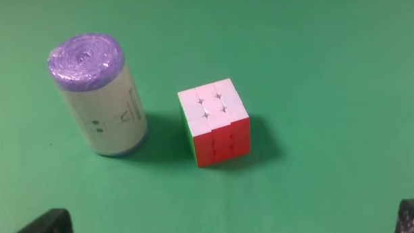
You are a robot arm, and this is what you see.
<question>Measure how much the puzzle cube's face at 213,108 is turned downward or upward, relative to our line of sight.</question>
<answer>Upward by 38°</answer>
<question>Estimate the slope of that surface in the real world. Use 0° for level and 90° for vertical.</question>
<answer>3°</answer>
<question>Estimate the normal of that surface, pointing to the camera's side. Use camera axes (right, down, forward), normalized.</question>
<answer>[-0.07, -0.60, -0.80]</answer>
